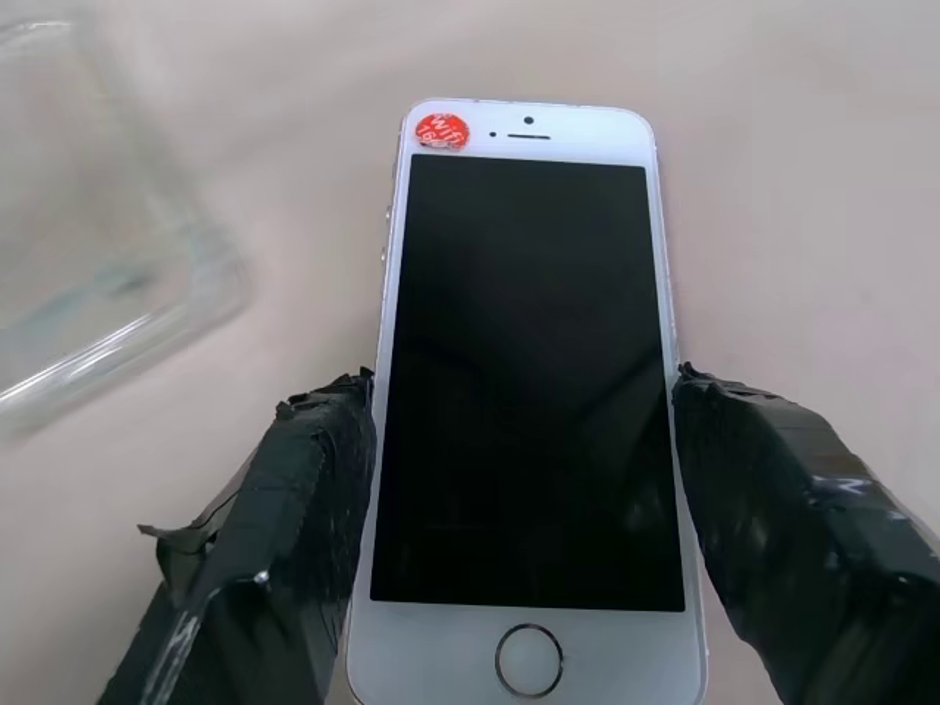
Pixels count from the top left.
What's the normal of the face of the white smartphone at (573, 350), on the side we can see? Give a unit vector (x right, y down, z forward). x=-0.01, y=-0.40, z=-0.92
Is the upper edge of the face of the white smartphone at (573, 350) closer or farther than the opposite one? Farther
